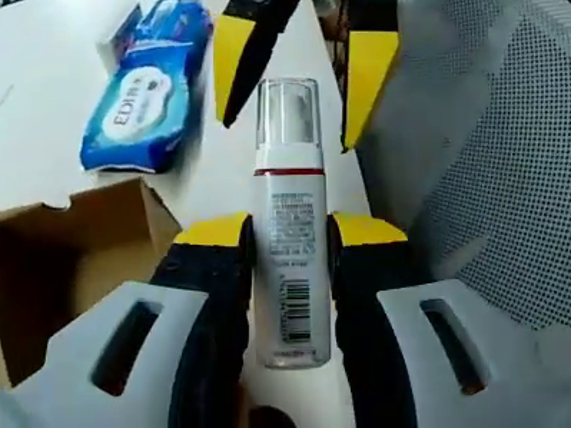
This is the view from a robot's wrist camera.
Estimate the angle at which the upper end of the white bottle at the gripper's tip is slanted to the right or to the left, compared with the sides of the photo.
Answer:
To the left by 2°
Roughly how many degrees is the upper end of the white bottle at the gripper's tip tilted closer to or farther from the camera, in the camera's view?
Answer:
Farther from the camera by 8°
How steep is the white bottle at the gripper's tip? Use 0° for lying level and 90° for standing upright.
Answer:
15°
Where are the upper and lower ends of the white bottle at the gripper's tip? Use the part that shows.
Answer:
(286, 78) and (298, 368)
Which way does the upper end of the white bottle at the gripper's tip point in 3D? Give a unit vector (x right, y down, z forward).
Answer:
[-0.03, -0.99, 0.14]
